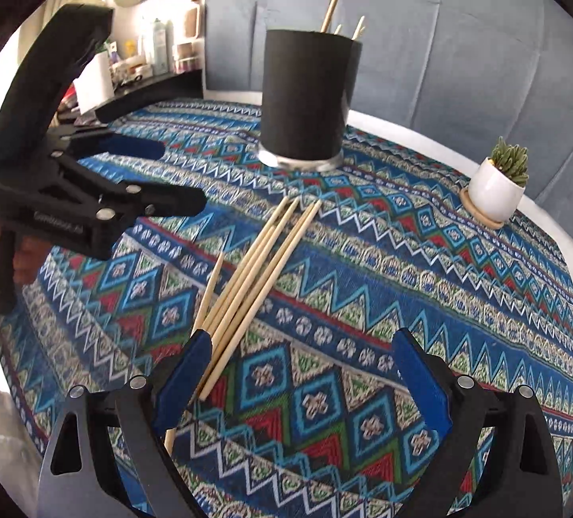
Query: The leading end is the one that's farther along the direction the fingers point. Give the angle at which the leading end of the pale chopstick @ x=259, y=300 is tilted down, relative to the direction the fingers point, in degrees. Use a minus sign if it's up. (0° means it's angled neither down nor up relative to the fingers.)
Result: -36
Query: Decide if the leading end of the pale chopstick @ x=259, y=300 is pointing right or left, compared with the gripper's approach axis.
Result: right
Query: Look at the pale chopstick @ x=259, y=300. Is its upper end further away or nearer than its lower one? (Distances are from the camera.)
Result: further away
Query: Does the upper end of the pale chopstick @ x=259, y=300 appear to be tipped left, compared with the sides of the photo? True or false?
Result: false
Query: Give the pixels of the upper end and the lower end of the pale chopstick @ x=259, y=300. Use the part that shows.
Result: x=320, y=200 and x=201, y=399
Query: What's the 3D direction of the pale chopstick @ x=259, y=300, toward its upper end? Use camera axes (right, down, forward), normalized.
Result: (0.42, -0.69, 0.58)
